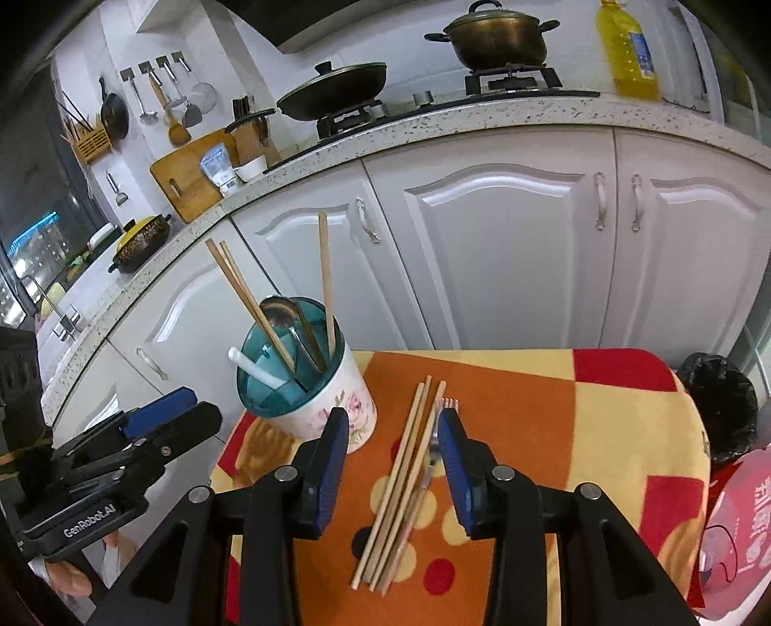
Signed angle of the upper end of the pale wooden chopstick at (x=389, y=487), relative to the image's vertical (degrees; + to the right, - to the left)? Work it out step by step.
Ends: upper (x=422, y=382); lower (x=353, y=589)
Result: 18
